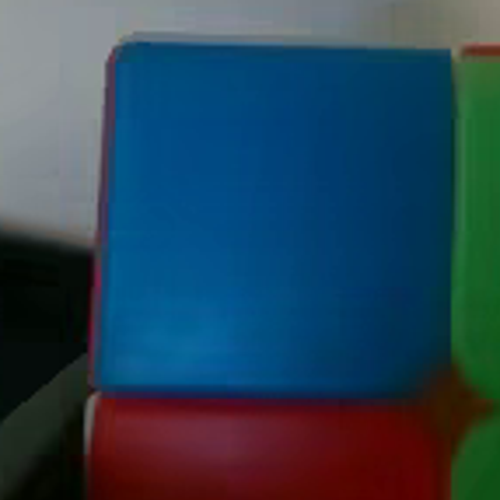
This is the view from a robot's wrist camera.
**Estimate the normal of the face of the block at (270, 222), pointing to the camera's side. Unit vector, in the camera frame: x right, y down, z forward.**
x=-0.12, y=-0.03, z=-0.99

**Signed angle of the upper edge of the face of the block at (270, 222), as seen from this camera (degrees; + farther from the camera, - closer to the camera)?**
3

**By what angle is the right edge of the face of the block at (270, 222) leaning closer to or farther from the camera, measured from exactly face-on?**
6° closer to the camera.

